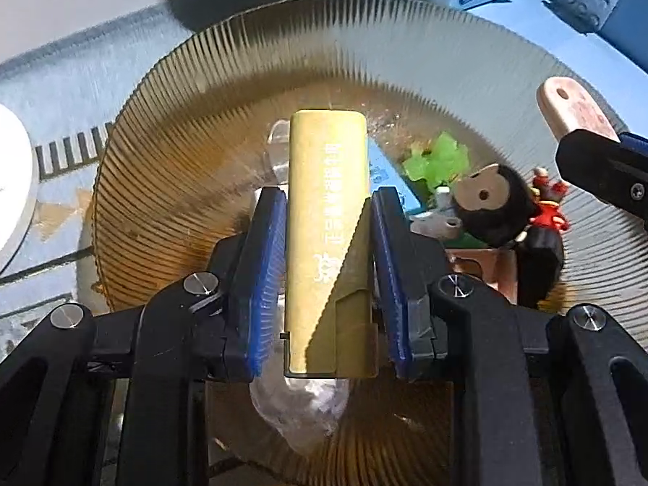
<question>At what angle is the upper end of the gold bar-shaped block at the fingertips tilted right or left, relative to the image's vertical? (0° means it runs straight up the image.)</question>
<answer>0 degrees.</answer>
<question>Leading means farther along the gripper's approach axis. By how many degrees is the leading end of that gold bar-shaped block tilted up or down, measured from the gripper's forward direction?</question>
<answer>39 degrees up.</answer>
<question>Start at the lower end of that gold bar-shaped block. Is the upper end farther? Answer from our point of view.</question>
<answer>Yes.</answer>
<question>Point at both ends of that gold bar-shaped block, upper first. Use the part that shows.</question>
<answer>column 327, row 109 and column 325, row 378</answer>
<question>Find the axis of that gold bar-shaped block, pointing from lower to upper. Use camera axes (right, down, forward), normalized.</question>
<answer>x=0.01, y=-0.97, z=0.26</answer>
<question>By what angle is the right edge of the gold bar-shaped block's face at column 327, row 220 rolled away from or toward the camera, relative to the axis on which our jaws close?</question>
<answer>4 degrees away.</answer>
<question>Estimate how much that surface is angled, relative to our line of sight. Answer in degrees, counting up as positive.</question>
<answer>18</answer>
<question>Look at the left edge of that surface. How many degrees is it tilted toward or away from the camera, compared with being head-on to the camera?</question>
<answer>5 degrees toward.</answer>
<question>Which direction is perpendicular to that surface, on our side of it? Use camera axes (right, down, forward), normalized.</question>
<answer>x=0.08, y=-0.27, z=-0.96</answer>
